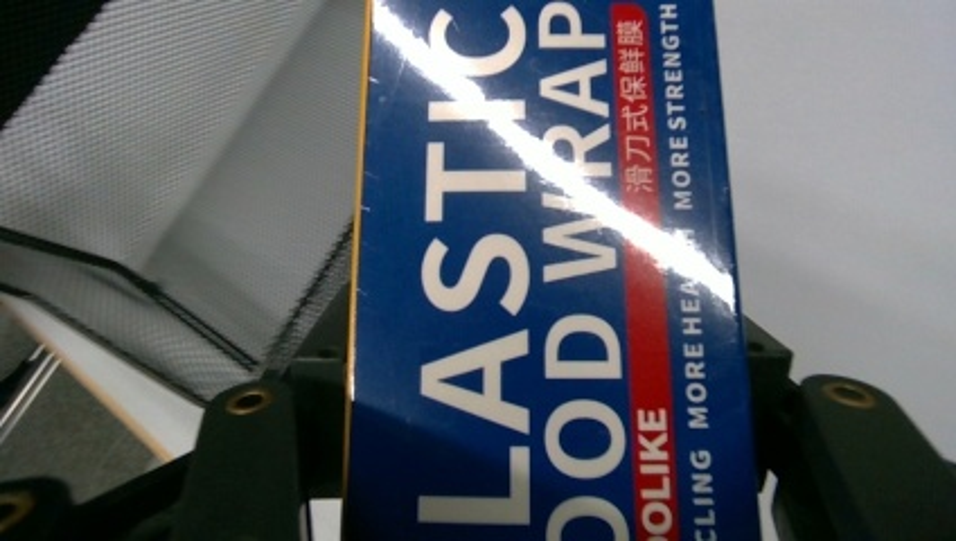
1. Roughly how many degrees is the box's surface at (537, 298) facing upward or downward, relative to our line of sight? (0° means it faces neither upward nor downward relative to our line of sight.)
7° upward.
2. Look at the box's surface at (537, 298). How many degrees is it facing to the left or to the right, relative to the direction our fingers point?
5° to the left.
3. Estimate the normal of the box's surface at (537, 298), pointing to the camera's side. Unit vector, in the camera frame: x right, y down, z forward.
[-0.07, -0.18, -0.98]
